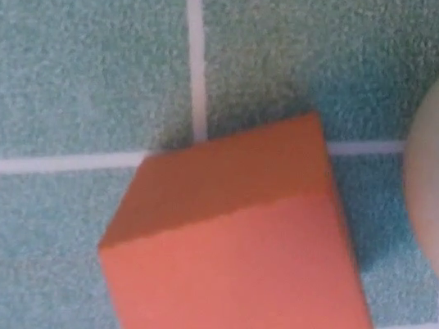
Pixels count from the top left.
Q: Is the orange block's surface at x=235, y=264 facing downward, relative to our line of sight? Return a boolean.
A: true
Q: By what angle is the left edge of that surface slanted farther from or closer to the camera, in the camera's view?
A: farther by 3°
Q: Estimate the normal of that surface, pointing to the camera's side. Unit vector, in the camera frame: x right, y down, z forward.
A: (-0.07, 0.36, -0.93)
